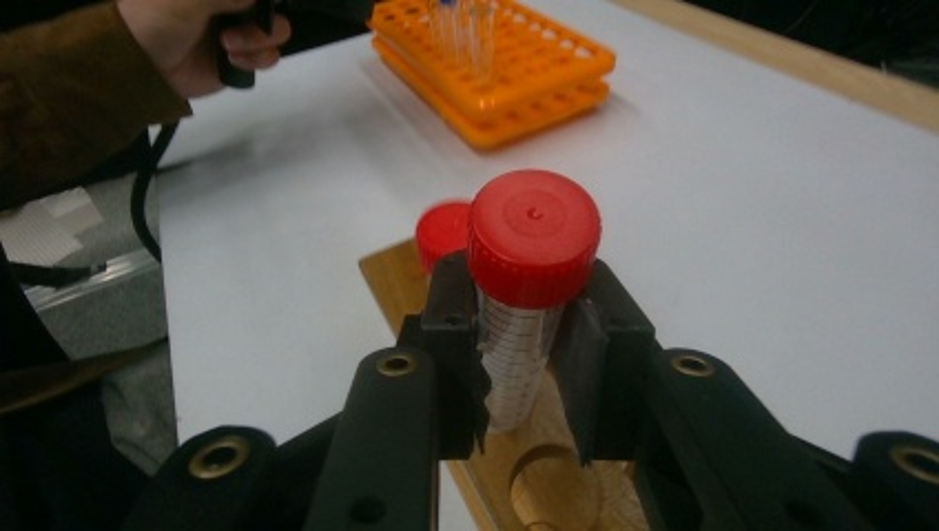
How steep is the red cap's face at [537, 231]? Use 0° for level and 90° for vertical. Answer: 12°
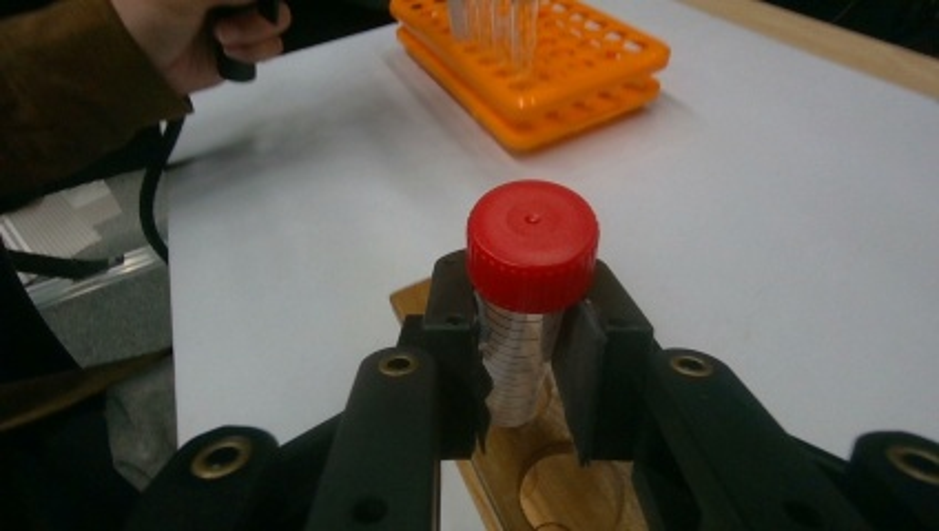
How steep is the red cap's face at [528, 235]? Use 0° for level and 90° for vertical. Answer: 6°
